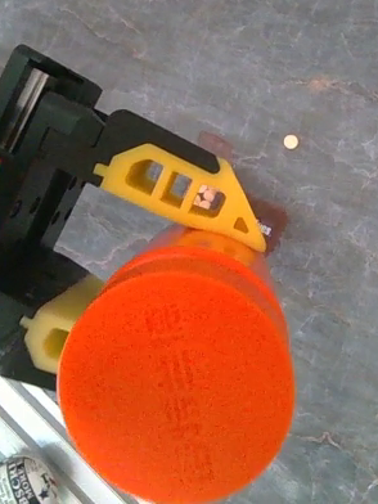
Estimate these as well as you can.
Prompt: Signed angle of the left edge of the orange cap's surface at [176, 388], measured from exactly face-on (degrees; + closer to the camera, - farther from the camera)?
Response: -7

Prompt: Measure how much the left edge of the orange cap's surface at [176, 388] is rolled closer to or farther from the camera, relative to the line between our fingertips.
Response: Farther by 5 degrees.

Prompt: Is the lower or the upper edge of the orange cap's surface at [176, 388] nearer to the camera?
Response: Upper.

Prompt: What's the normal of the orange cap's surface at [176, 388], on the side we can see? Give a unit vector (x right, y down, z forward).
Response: (-0.09, 0.15, -0.98)

